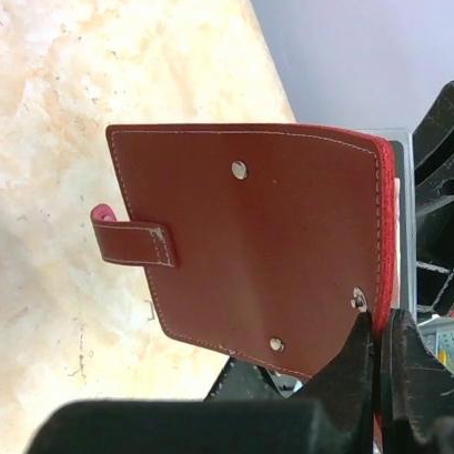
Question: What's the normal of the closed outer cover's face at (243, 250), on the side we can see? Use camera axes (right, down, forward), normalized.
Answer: (-0.64, 0.33, -0.69)

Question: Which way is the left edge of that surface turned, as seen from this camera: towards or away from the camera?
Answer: away from the camera

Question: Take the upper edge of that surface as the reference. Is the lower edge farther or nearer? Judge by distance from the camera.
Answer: farther

